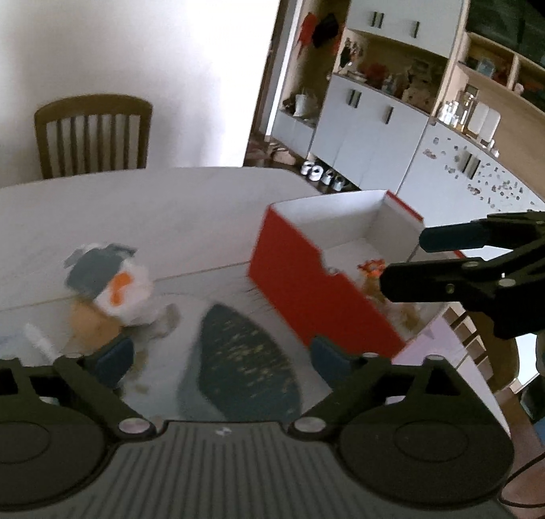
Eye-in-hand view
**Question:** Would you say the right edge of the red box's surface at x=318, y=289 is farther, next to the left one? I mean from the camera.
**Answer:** Nope

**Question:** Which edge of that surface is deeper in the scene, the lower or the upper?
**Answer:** Lower

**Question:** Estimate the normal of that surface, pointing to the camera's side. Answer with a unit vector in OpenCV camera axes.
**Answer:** x=-0.76, y=0.21, z=-0.62

